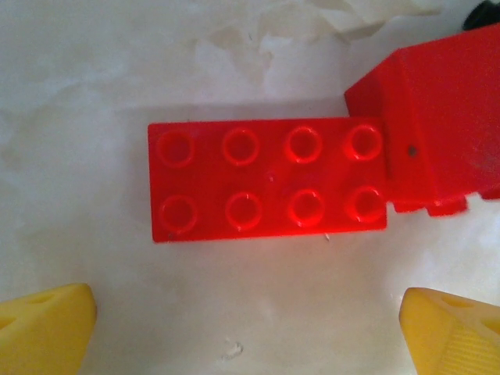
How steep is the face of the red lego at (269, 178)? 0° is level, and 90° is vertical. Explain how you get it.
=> Normal (right, down, forward): x=0.08, y=0.00, z=-1.00
Up: x=0.09, y=-0.02, z=-1.00
Result: 2°
